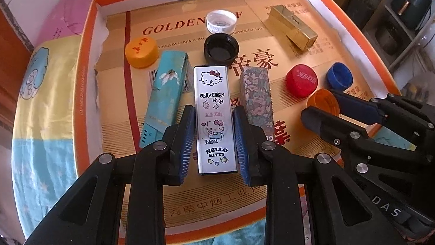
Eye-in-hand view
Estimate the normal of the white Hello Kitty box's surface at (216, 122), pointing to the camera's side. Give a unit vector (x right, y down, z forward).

[0.05, -0.21, -0.98]

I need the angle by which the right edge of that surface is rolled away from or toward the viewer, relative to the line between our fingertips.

2° away.

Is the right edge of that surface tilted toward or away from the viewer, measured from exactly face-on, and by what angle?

3° away.

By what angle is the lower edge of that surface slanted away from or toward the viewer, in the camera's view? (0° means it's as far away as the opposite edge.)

12° toward.

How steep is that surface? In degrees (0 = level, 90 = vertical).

6°.

